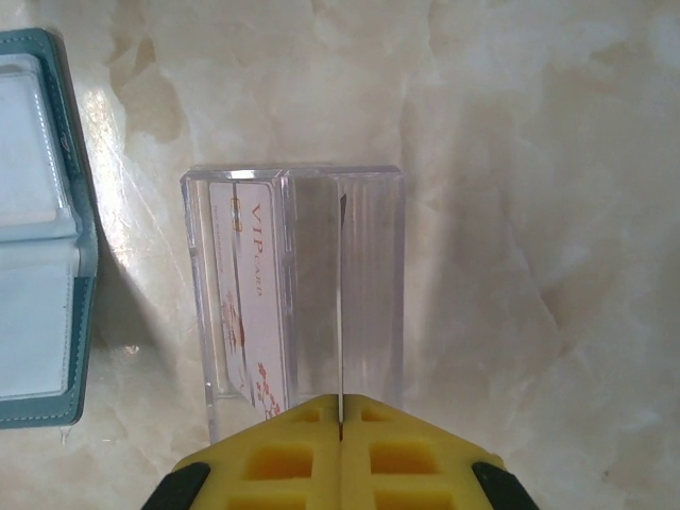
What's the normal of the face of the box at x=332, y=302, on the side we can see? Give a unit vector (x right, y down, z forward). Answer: x=-0.03, y=0.21, z=-0.98
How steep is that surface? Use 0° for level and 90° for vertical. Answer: 0 degrees
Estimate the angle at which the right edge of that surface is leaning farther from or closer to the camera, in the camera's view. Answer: closer by 3 degrees
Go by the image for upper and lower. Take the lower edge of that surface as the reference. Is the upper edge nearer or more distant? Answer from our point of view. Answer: nearer
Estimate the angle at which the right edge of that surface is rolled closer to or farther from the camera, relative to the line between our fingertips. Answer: closer by 2 degrees
